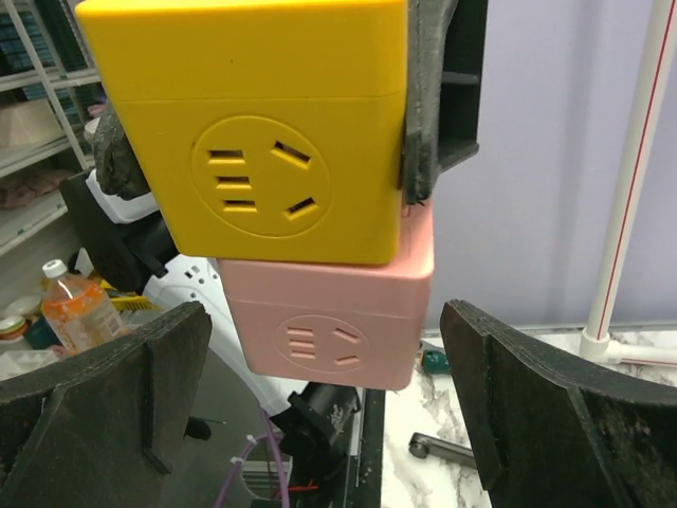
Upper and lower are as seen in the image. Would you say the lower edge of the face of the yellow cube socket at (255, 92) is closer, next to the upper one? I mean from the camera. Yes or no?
No
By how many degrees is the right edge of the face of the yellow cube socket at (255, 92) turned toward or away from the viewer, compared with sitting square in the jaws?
Toward the viewer by 7 degrees
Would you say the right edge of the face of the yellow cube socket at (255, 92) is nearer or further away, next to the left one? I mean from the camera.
Nearer
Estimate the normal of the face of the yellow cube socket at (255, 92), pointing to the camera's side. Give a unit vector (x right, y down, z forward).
x=-0.13, y=0.69, z=-0.72
